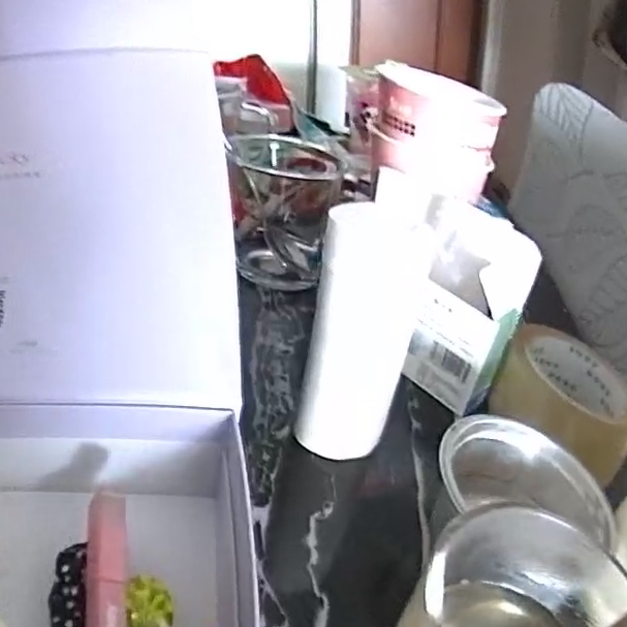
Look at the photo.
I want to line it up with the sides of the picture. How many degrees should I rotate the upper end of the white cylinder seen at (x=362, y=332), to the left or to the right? Turn it 14° left.
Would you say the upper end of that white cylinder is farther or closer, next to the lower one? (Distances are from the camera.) Closer.
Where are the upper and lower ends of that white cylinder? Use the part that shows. (x=390, y=207) and (x=326, y=457)
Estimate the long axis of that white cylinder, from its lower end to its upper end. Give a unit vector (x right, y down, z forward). [0.20, -0.86, -0.48]
